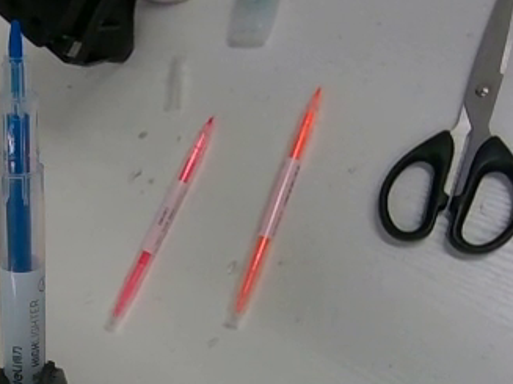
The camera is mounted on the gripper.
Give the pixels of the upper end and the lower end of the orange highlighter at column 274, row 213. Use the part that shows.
column 319, row 88 and column 232, row 327

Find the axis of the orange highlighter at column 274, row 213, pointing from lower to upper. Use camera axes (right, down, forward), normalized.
(0.31, -0.92, 0.24)

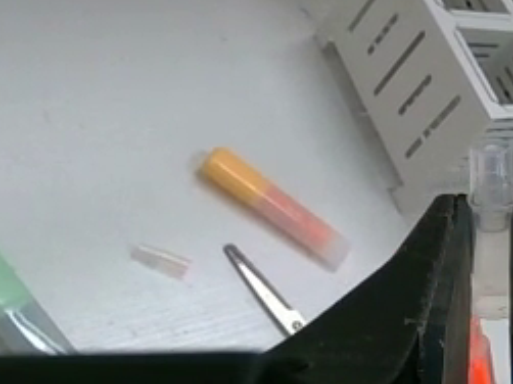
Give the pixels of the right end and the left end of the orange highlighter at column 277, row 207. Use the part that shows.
column 344, row 258 and column 208, row 155

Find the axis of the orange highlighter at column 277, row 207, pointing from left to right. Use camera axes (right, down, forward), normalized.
(0.78, 0.63, 0.03)

